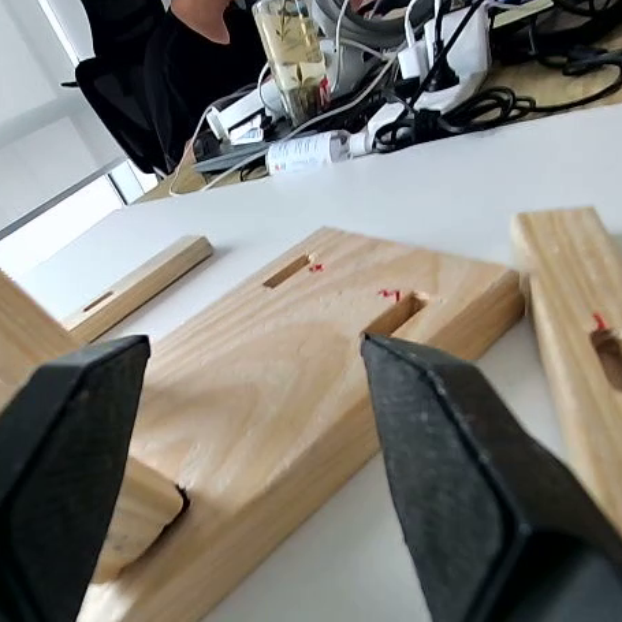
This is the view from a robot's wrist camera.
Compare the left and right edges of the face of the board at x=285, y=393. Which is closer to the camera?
Right.
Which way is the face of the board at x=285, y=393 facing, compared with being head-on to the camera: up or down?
Up.
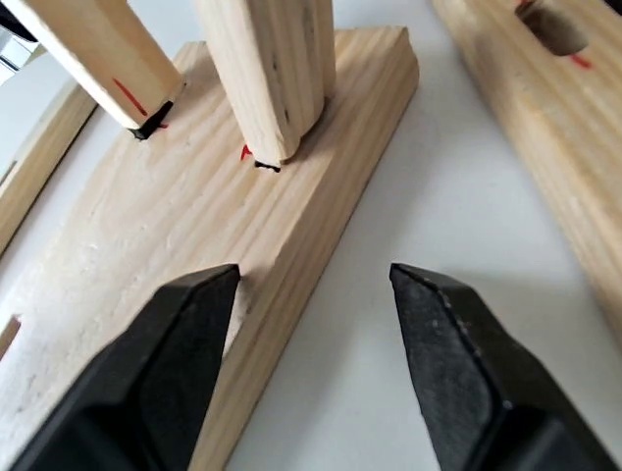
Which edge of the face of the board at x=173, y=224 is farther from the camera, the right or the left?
Left.
